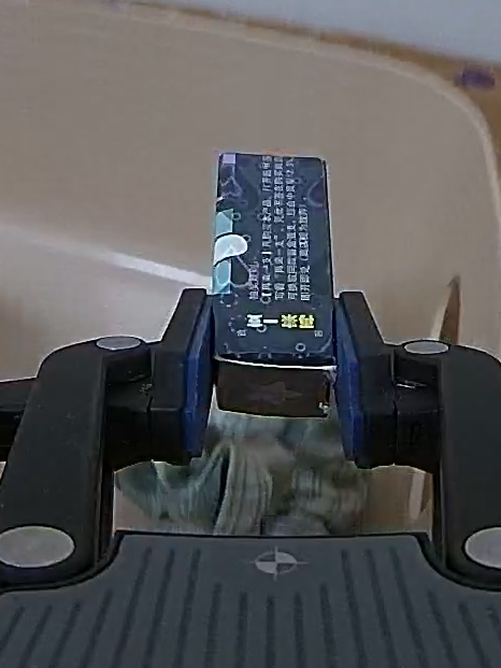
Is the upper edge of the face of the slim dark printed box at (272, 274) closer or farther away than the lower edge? farther away
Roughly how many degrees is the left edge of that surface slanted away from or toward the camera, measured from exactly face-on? toward the camera by 3 deg
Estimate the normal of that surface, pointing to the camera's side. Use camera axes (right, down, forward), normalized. [0.02, -0.52, -0.86]
